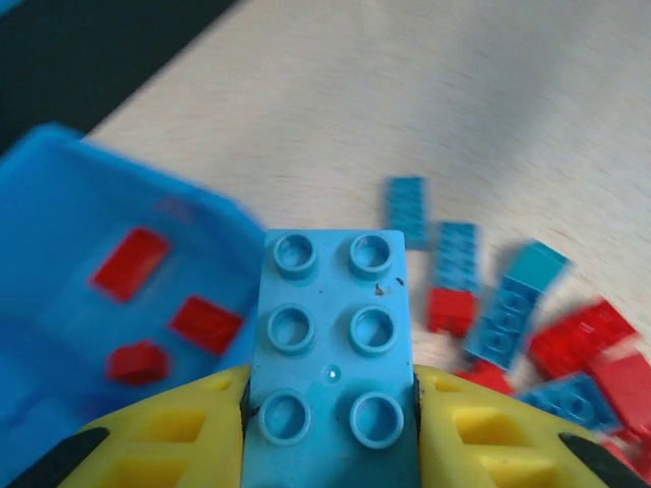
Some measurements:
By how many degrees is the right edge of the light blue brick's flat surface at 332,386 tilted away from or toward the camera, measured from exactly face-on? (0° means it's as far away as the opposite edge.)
4 deg toward.
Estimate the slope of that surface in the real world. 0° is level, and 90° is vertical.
10 deg.
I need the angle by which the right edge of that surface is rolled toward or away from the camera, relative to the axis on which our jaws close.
4 deg toward.
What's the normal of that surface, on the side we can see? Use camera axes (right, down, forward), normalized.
x=-0.09, y=-0.37, z=-0.93
